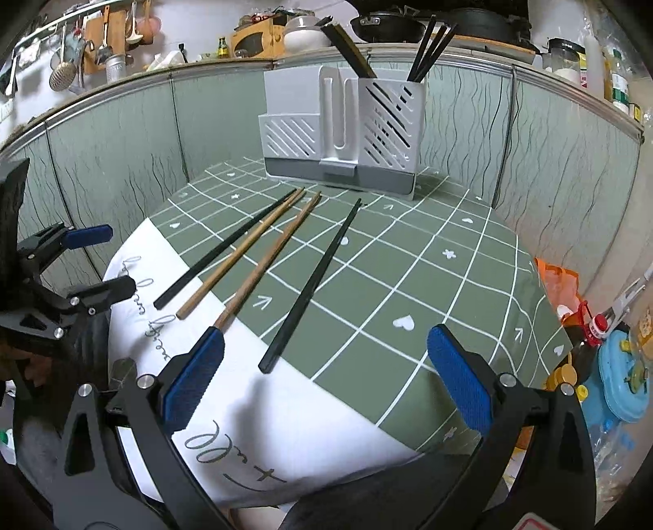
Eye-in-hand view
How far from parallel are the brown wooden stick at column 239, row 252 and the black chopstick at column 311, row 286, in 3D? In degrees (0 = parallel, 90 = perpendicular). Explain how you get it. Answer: Ends: lower column 179, row 319; upper column 304, row 188
Axis, upper to lower (right, down, forward): (-0.36, 0.63, -0.69)
Other ends: upper column 360, row 199; lower column 262, row 372
Other axis, lower to upper: (0.34, -0.62, 0.71)
Result: 2°
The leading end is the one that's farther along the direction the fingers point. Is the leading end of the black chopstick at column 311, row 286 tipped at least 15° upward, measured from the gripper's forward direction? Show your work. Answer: Ends: upper column 360, row 199; lower column 262, row 372
Axis, lower to upper (right, down, forward): (0.34, -0.62, 0.71)
Fingers: (-0.01, -0.27, 0.96)
Result: Yep
